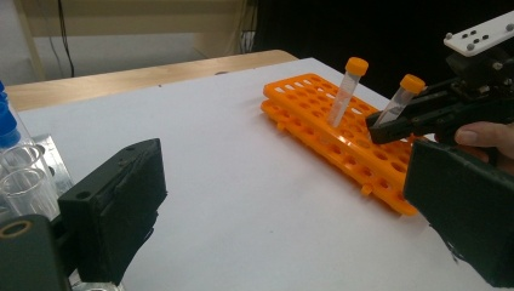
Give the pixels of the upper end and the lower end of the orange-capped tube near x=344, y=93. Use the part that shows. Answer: x=359, y=58 and x=331, y=126
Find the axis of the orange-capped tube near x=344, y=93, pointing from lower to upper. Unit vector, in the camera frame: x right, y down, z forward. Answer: x=0.15, y=-0.73, z=-0.66
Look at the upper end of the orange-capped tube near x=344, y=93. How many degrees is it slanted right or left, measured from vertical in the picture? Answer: Right by 23°
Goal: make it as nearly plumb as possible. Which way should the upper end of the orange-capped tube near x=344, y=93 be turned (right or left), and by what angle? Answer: Turn it right by 2°
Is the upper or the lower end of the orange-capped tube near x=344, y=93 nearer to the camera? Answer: The upper end
